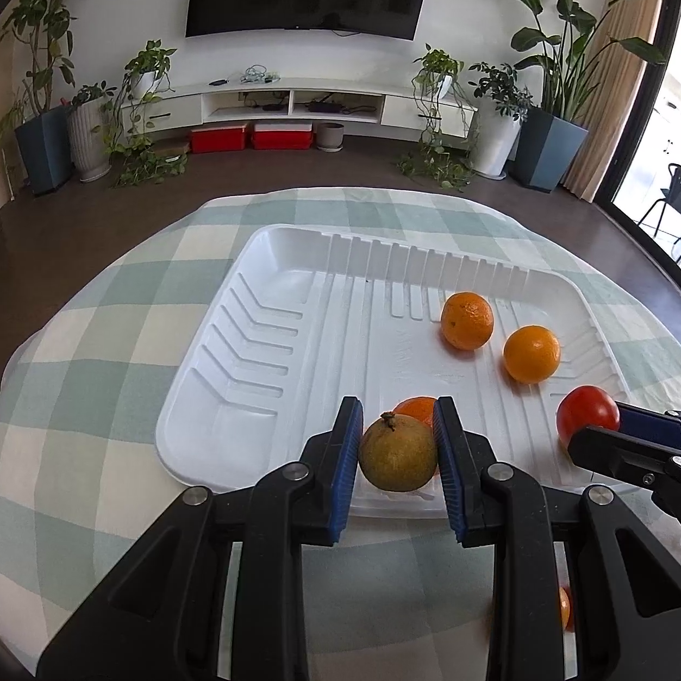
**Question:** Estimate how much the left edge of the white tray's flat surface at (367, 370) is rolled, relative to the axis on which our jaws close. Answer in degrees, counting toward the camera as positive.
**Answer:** 10

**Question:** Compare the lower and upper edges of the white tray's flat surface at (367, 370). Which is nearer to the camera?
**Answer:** Lower.

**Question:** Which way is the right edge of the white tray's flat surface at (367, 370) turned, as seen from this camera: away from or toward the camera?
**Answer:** Away.

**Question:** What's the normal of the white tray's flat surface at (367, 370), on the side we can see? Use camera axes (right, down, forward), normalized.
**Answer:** (0.07, -0.65, -0.76)

